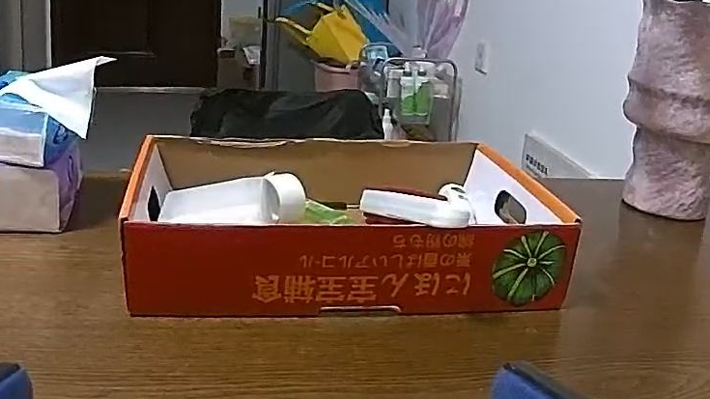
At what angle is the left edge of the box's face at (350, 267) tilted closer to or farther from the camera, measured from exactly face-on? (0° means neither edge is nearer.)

Closer by 11°

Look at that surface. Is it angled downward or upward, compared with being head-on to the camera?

Down

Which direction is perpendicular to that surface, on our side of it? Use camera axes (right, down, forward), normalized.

x=0.18, y=0.38, z=-0.91

